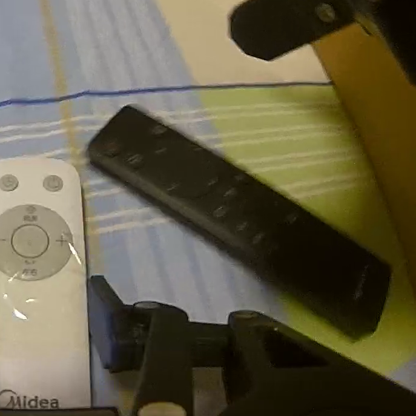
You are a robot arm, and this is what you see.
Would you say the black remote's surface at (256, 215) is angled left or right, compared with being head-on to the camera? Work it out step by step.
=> Normal (right, down, forward): [0.28, -0.49, -0.82]
Result: right
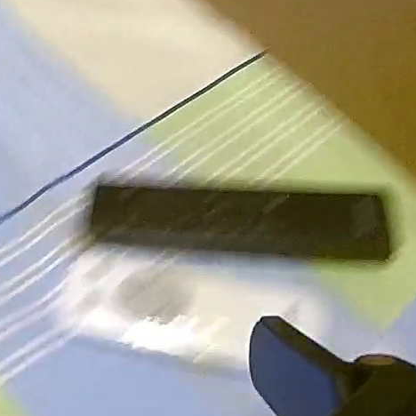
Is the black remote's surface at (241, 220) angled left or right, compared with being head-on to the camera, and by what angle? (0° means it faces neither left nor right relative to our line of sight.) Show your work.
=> Normal (right, down, forward): [0.04, -0.59, -0.80]
Result: 5° right
